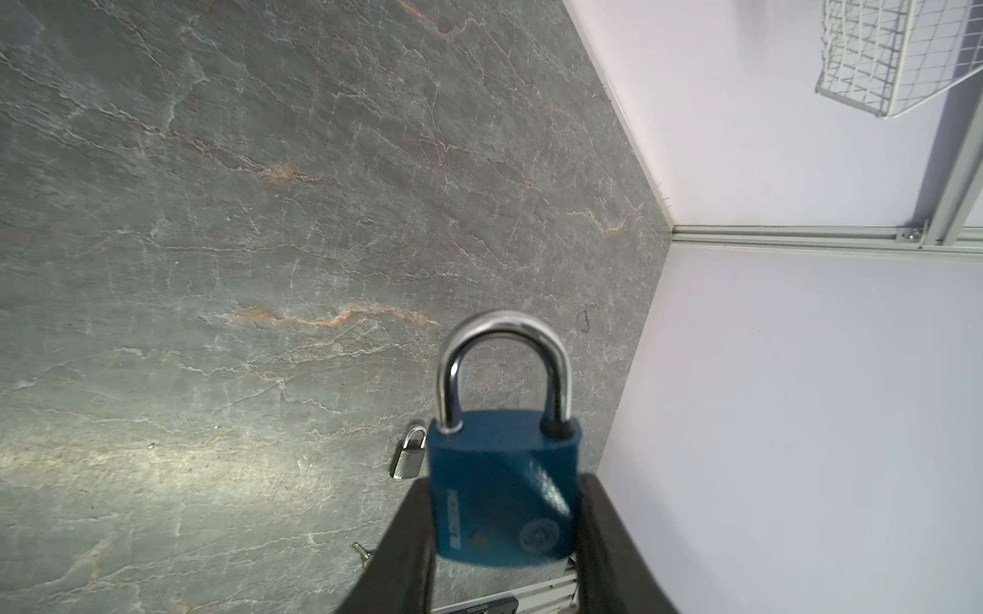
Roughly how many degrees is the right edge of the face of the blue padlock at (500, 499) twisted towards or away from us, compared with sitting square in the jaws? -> towards by 3 degrees
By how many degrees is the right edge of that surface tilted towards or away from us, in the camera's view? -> towards by 2 degrees
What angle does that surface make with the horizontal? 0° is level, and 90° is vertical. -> 45 degrees
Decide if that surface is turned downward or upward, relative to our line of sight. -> down
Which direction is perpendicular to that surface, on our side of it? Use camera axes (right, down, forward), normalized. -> x=-0.05, y=0.29, z=-0.96
